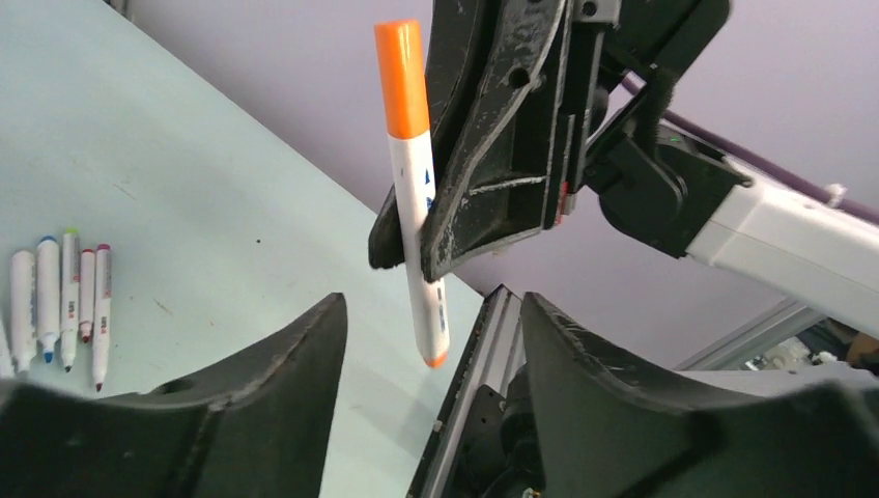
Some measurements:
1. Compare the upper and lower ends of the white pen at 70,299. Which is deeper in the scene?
Upper
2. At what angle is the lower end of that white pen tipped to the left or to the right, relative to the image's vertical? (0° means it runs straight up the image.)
Left by 1 degree
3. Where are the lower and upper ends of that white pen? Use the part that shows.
69,371 and 71,228
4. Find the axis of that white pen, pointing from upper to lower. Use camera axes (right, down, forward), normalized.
[0.40, 0.77, -0.50]
